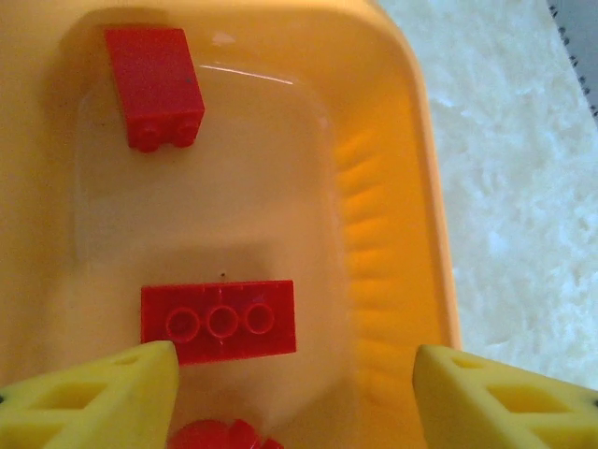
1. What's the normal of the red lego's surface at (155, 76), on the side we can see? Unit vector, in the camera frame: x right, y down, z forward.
[0.41, -0.17, -0.90]
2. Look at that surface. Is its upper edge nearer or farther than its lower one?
Farther.
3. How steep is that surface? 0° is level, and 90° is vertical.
1 degree.
